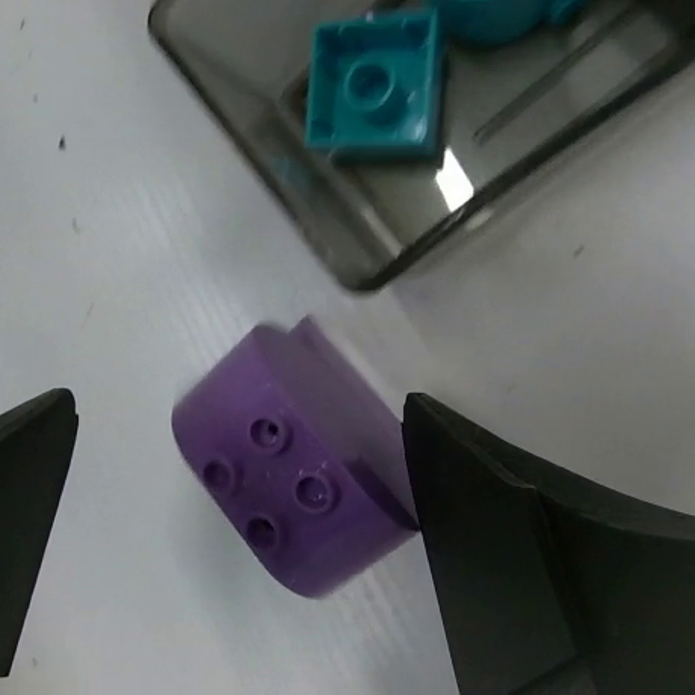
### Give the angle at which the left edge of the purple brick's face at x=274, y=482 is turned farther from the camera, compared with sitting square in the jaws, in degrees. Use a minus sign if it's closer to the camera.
21

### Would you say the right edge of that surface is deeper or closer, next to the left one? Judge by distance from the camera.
closer

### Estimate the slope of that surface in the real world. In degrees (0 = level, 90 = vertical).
2 deg

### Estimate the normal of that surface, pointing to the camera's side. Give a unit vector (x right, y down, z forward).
(-0.22, 0.11, -0.97)

